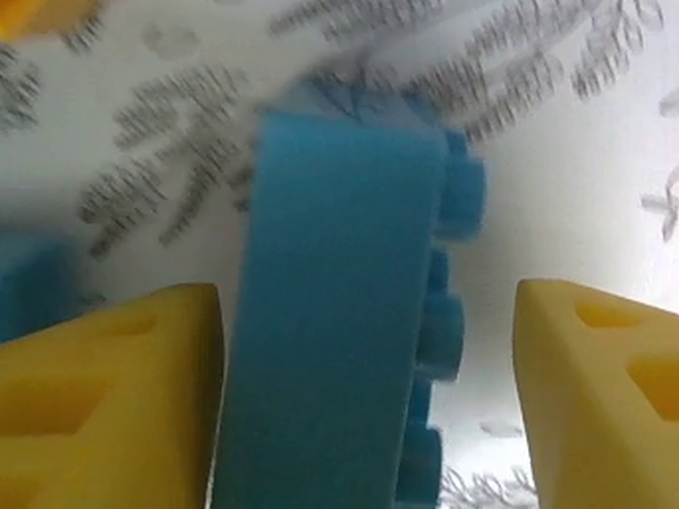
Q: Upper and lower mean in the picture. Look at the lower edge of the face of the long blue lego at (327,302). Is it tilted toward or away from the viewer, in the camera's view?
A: away from the viewer
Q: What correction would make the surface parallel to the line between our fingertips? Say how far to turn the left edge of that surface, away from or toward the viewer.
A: turn it 1 deg toward the viewer
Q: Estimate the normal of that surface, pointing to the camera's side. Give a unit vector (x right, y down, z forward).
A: [-0.04, 0.25, -0.97]
